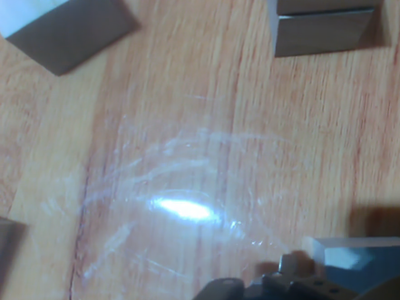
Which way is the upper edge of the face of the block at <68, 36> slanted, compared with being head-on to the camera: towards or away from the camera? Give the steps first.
Normal (right, down, forward): [0.55, 0.79, -0.27]
Result: towards the camera

